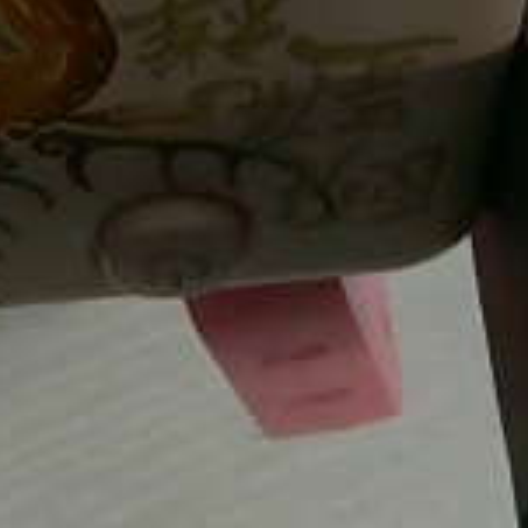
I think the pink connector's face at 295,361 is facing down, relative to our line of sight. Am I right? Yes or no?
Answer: Yes
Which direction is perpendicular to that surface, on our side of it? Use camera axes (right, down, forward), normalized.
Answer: x=0.08, y=0.89, z=-0.44
